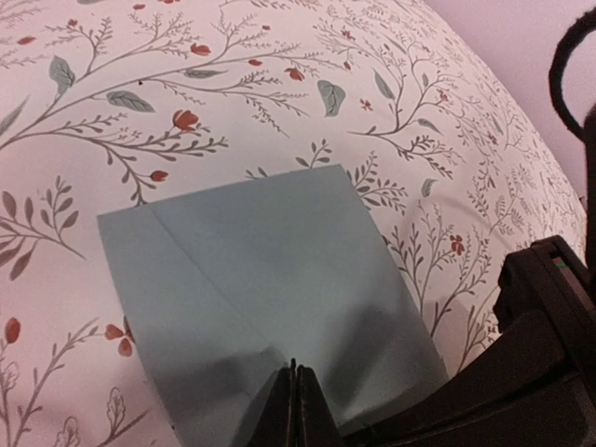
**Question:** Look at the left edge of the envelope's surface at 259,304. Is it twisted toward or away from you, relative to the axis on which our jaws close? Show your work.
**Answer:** Normal (right, down, forward): (0.43, -0.40, -0.81)
Line between the fingertips: (1.00, 0.00, 0.00)
Result: Toward me.

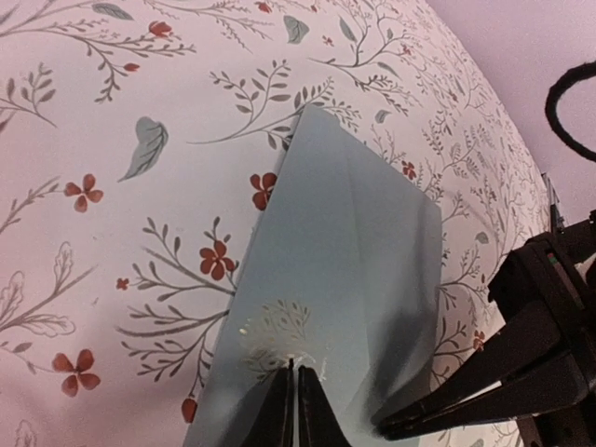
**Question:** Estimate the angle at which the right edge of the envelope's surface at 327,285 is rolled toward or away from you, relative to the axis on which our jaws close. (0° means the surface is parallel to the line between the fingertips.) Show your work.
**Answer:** Normal (right, down, forward): (0.53, -0.32, -0.79)
Line between the fingertips: (1.00, 0.00, 0.00)
Result: 32 deg away from me.

